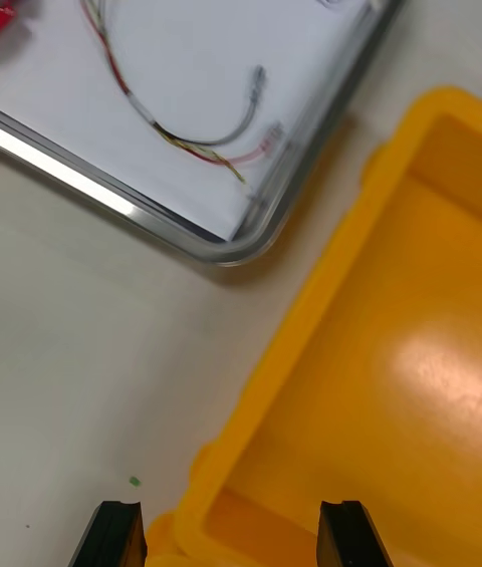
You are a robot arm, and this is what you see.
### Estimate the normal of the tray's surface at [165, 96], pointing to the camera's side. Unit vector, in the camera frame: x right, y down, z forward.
(0.09, -0.05, -0.99)

